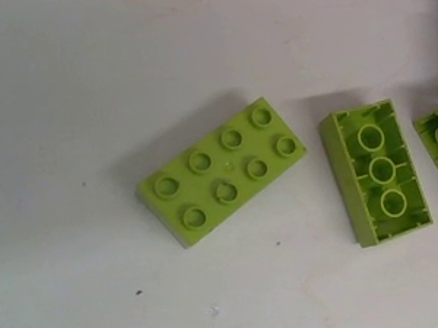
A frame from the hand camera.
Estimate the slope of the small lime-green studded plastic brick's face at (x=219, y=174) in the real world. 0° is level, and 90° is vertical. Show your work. Normal (right, down, forward): (0.16, -0.22, -0.96)
Up: (0.15, -0.21, -0.97)
Result: 1°
